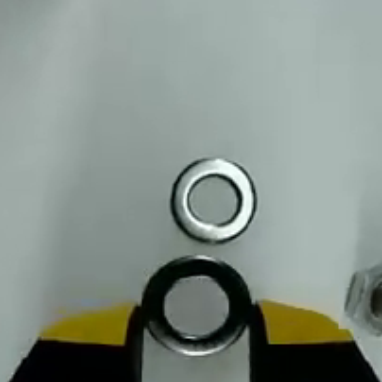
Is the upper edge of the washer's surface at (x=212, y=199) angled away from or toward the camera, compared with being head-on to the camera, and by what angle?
away by 6 degrees
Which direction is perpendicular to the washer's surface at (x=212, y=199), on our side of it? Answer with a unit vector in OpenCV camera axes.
[-0.02, -0.12, -0.99]
